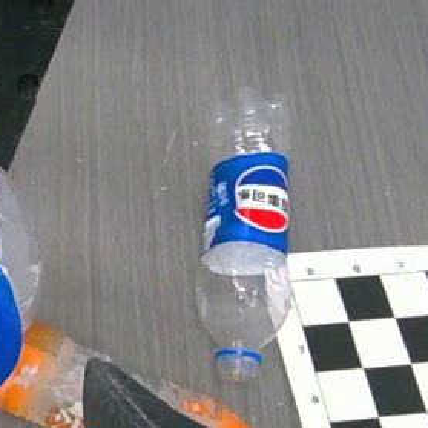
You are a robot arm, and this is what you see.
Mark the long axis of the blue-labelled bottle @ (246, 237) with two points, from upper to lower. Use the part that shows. (253, 88) and (239, 381)
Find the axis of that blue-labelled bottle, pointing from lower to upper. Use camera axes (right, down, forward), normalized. [0.04, -0.90, 0.44]
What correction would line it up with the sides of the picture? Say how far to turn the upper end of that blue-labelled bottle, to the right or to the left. turn it 3 deg left
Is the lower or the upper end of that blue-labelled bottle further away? upper
